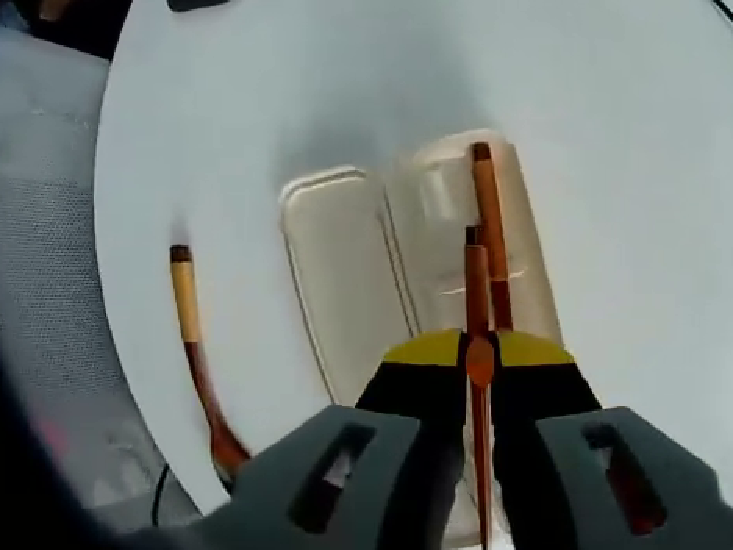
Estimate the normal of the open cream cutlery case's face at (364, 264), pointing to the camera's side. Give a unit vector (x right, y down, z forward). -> (-0.26, 0.09, -0.96)
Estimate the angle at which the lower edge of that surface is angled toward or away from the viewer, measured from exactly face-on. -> 4° away from the viewer
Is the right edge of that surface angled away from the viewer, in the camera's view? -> nope
